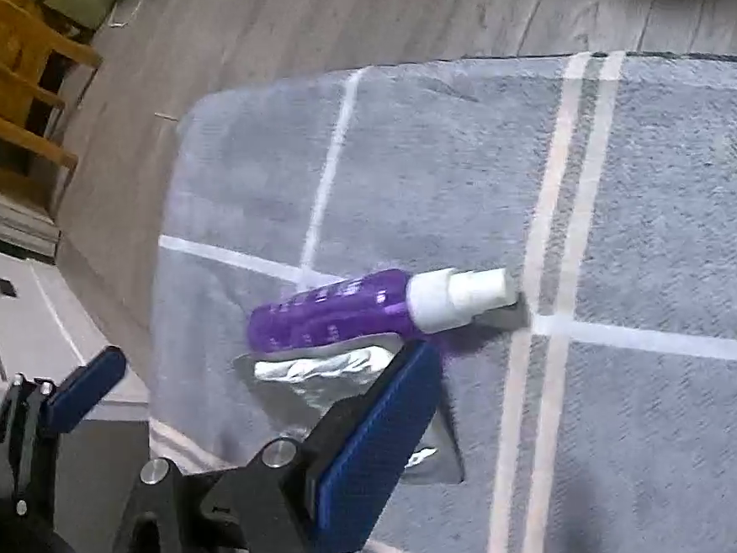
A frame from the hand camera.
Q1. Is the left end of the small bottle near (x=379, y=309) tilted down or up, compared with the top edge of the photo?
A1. Down

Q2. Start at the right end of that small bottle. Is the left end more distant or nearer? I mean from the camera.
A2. More distant

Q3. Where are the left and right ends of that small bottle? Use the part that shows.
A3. (x=244, y=328) and (x=516, y=286)

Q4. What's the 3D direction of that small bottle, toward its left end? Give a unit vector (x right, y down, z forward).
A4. x=-0.87, y=0.16, z=0.46

